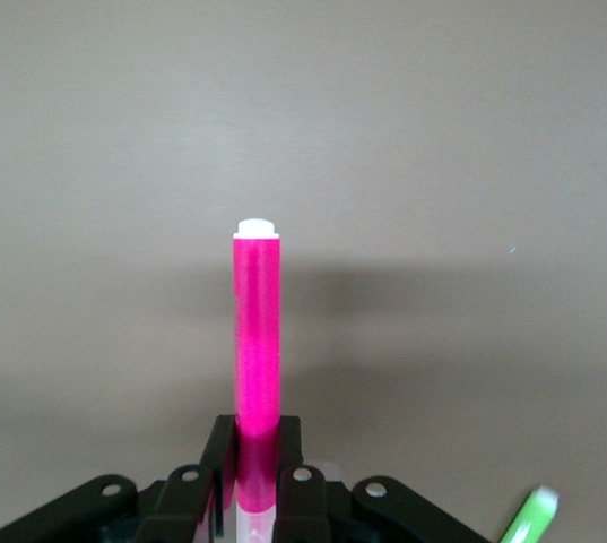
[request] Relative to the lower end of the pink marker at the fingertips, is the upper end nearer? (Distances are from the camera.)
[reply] yes
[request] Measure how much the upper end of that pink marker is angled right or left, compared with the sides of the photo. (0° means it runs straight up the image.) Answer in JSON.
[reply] {"direction": "none", "degrees": 0}
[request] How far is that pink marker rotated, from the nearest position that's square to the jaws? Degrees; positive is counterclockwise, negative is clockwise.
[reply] -2
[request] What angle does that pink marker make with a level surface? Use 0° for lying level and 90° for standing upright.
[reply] 3°
